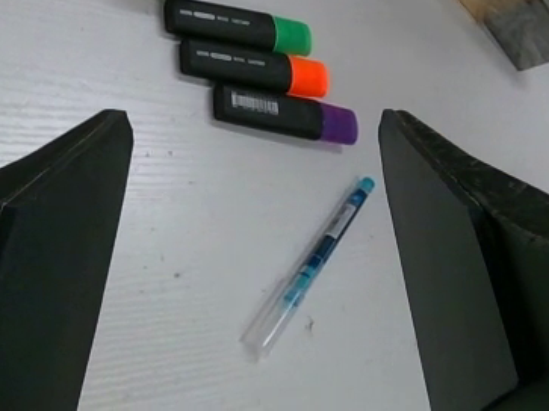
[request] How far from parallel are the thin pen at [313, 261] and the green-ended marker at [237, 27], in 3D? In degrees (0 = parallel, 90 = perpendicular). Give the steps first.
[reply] Ends: upper [369, 176]; lower [252, 351]
Axis, lower to upper (right, down, forward): x=0.52, y=-0.63, z=0.57
Other ends: right [313, 41]; left [160, 13]
Other axis, left to right: x=0.82, y=-0.01, z=0.57
Result: 40°.
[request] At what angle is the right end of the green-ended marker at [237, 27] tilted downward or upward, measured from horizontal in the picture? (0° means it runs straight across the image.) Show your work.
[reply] Ends: right [313, 41]; left [160, 13]
Result: Down by 11°.
